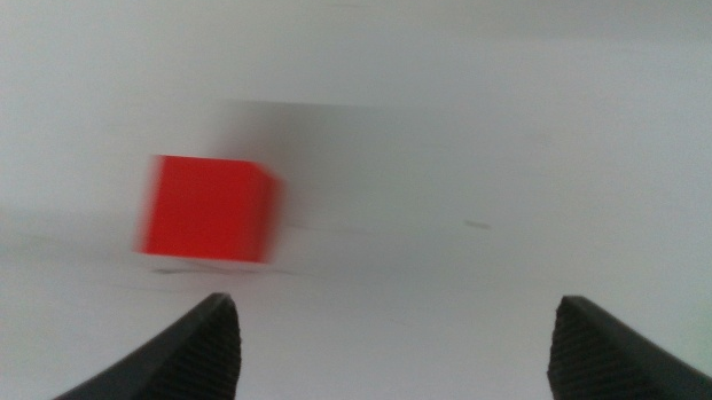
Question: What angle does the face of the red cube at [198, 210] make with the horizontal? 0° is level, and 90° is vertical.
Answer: 6°

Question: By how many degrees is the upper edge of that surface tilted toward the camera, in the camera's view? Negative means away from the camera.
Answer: -4

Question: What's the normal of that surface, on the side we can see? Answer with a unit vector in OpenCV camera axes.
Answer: (-0.03, -0.09, -1.00)

